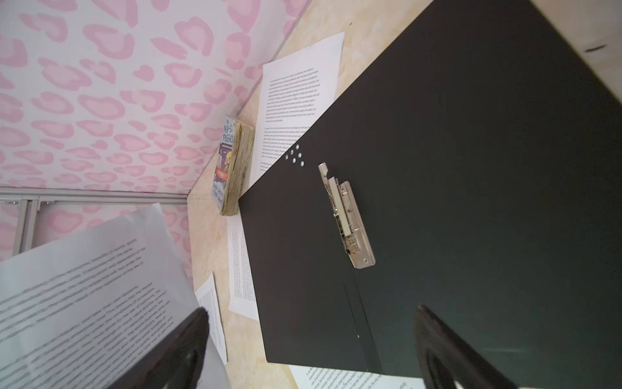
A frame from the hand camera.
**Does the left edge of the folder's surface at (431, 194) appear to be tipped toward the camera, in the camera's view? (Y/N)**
N

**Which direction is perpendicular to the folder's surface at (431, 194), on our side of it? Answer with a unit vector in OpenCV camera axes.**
(-0.72, -0.04, -0.69)

